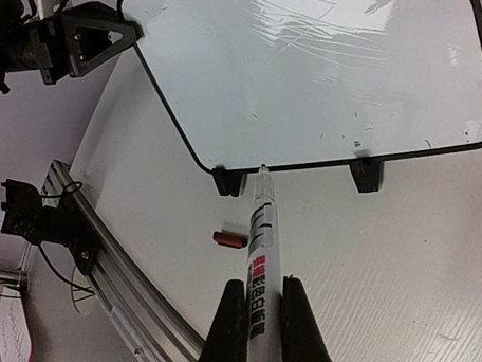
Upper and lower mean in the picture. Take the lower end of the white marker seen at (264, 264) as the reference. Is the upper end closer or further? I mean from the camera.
further
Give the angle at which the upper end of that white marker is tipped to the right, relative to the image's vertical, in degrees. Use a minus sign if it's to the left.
0
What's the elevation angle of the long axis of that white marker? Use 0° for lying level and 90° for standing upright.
37°
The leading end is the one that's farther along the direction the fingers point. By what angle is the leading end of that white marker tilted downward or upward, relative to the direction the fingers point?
10° down
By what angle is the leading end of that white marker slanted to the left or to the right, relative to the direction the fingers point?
0°
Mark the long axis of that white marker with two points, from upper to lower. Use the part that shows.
(265, 166) and (264, 361)
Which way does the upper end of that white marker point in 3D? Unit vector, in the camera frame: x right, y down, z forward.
x=0.06, y=-0.46, z=0.89
